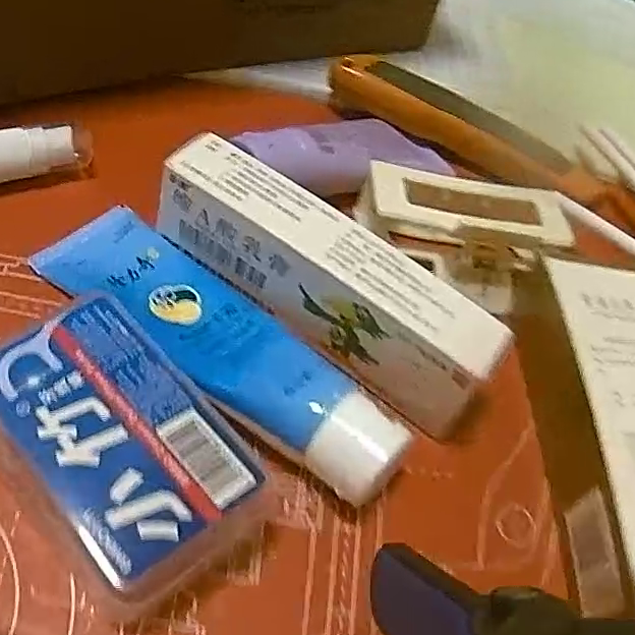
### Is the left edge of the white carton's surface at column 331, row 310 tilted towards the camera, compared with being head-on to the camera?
No

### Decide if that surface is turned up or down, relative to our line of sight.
Down

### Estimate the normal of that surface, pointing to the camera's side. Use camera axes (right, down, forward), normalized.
[-0.52, 0.56, -0.64]

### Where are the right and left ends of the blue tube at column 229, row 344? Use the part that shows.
column 387, row 480 and column 69, row 210

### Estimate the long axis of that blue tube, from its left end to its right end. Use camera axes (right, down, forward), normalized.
[0.71, 0.54, -0.45]

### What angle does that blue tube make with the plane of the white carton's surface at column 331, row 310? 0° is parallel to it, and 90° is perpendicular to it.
13°

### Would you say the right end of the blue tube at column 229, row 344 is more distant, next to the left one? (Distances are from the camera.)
No

